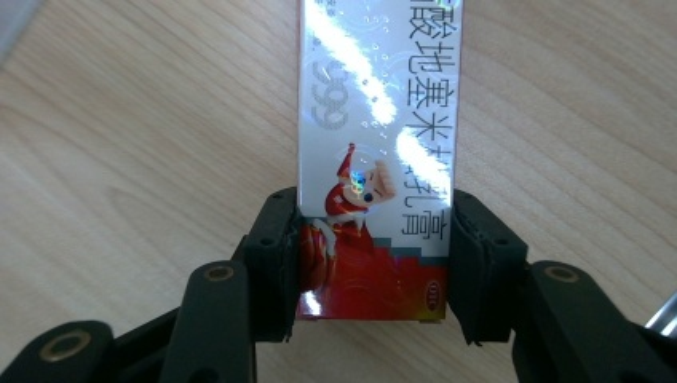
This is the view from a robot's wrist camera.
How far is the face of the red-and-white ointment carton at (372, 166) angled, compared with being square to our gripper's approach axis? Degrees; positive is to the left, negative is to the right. 1
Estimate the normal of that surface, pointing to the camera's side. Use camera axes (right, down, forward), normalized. [0.00, 0.10, -0.99]
